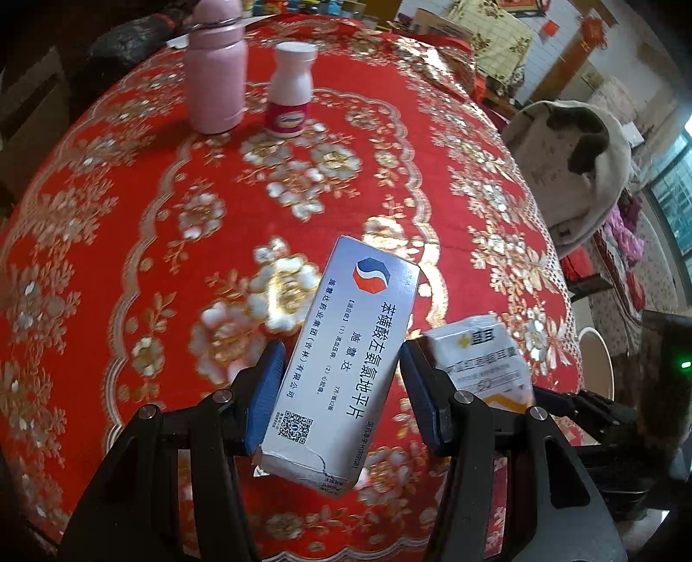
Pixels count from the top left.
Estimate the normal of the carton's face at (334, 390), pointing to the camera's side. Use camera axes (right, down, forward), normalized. x=0.19, y=-0.45, z=-0.87
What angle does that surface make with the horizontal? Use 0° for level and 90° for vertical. 5 degrees
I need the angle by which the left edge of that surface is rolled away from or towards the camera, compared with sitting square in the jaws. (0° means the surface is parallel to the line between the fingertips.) towards the camera by 9 degrees
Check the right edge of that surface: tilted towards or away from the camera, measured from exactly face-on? away from the camera
